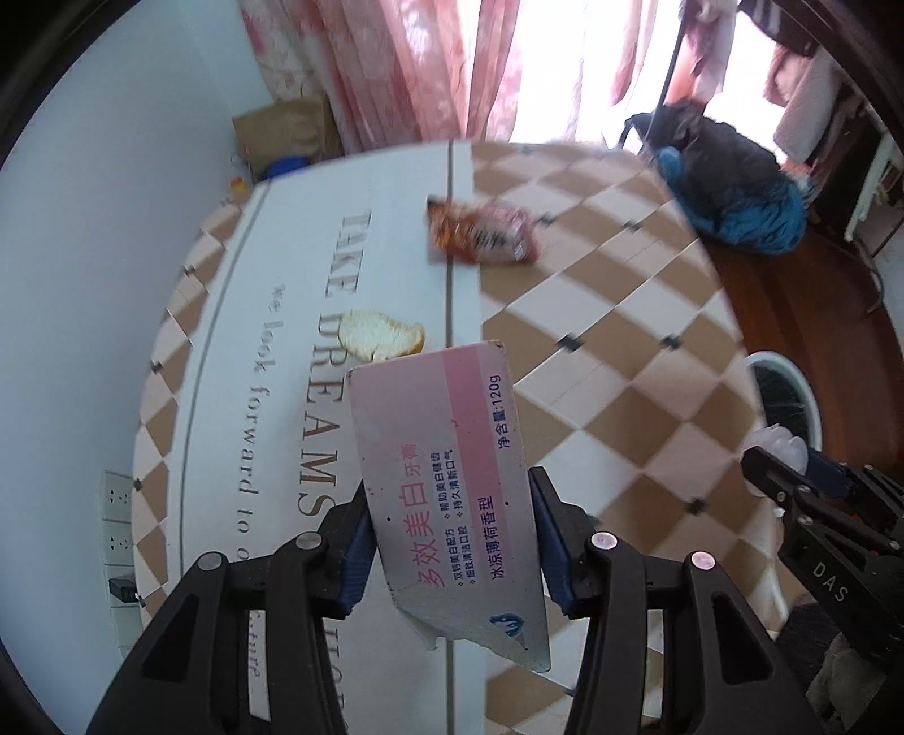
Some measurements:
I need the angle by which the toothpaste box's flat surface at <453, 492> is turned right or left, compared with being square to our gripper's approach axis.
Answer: 2° left
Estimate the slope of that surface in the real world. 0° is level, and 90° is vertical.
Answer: 17°
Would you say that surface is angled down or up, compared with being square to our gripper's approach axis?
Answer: up
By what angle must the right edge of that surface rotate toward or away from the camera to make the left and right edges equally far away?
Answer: turn it 2° away from the camera
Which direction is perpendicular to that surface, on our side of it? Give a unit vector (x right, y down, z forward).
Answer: (-0.03, -0.11, -0.99)
